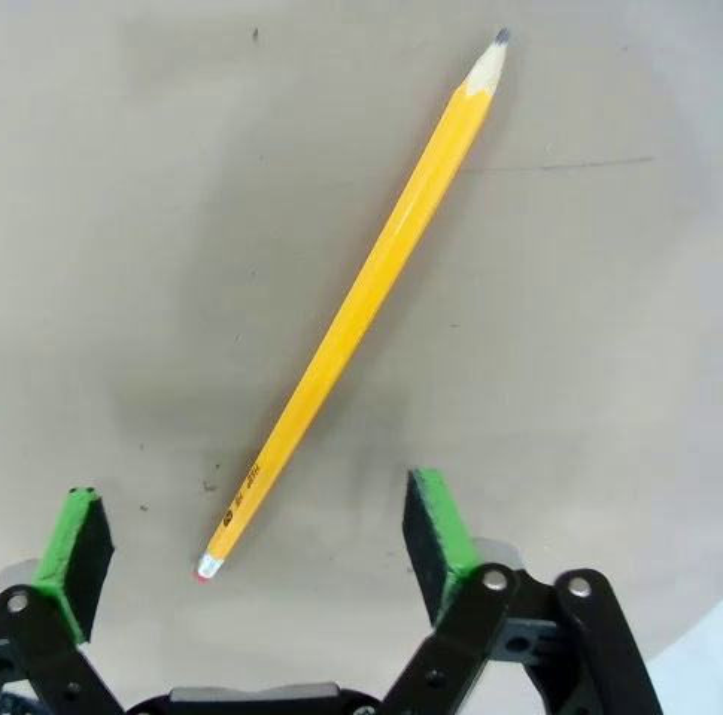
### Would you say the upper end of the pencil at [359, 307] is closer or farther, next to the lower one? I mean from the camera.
closer

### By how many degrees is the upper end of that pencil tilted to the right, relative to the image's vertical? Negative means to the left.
29

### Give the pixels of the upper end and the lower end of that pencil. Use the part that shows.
[506, 30] and [198, 578]

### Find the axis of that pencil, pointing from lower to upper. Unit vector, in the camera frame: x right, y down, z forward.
(0.47, -0.76, -0.46)

